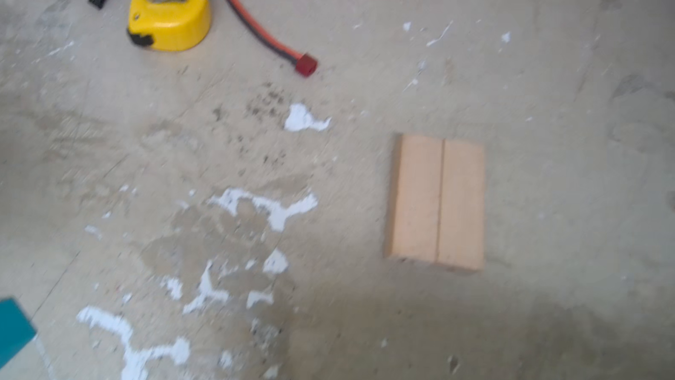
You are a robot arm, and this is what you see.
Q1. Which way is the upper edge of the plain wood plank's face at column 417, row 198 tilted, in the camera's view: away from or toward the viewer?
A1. away

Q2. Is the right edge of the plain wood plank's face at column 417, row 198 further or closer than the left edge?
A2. further

